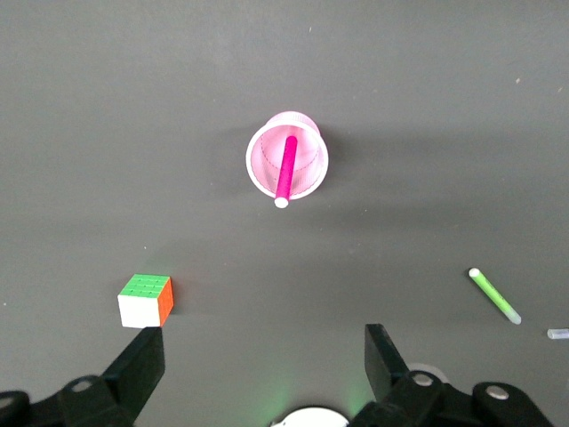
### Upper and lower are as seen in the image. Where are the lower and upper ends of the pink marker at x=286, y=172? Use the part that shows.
x=280, y=207 and x=292, y=136

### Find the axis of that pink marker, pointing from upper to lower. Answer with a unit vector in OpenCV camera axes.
(-0.13, 0.81, -0.57)

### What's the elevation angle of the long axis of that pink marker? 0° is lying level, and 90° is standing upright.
58°

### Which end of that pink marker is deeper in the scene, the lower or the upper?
upper

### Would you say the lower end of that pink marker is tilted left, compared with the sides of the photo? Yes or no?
yes

